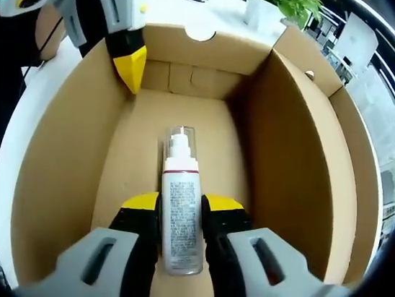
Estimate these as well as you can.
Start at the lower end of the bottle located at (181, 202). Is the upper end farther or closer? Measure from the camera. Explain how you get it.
Ends: upper (180, 126); lower (181, 275)
Axis, lower to upper (right, down, forward): (-0.08, -0.85, 0.53)
Result: Farther.
